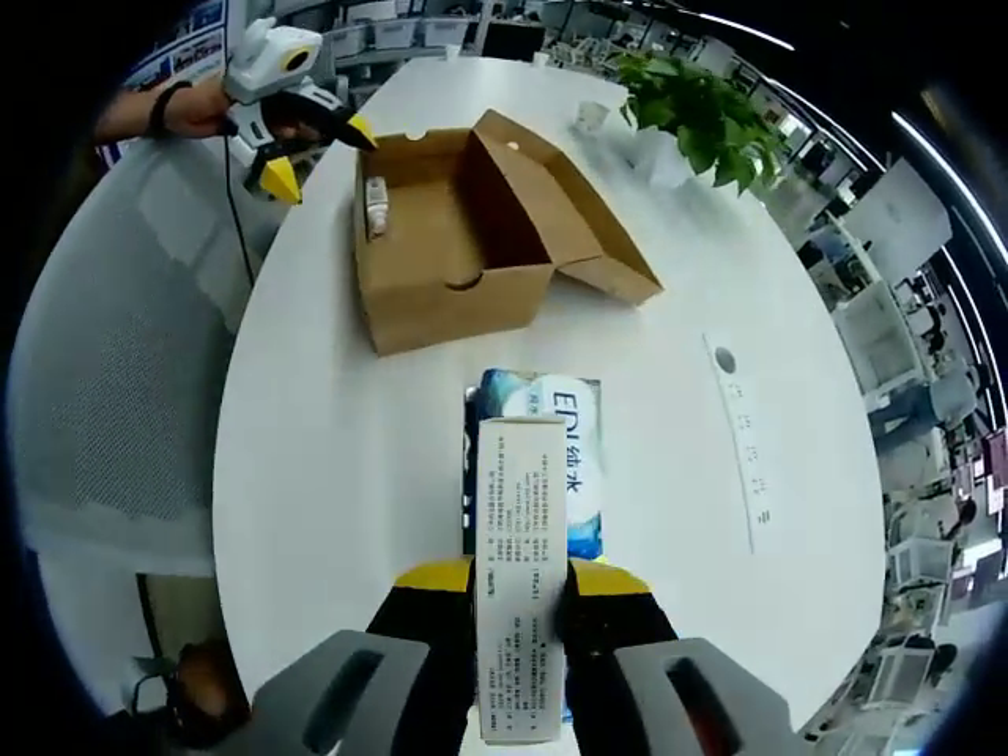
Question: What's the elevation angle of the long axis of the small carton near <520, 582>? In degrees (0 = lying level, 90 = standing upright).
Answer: 1°

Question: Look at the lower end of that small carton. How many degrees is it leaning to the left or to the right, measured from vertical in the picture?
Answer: 1° right

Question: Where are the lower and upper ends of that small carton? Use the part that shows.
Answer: <523, 743> and <518, 416>

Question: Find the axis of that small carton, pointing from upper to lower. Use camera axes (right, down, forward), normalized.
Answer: (0.00, 0.92, -0.40)

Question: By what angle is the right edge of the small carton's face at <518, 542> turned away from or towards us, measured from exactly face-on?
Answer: 2° away

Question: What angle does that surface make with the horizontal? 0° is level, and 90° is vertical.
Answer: 10°

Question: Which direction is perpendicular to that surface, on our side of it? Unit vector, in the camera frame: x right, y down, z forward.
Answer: (0.00, -0.41, -0.91)

